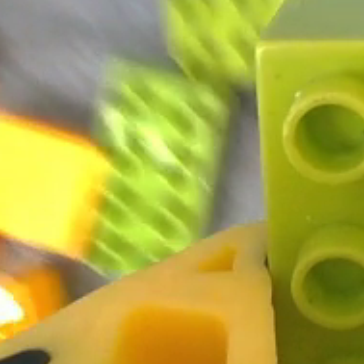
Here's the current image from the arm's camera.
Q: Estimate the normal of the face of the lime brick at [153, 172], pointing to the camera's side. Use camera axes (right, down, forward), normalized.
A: (-0.38, 0.35, -0.86)
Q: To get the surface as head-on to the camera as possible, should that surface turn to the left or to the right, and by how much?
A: Turn it right by 26°
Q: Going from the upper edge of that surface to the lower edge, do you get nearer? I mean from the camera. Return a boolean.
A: False
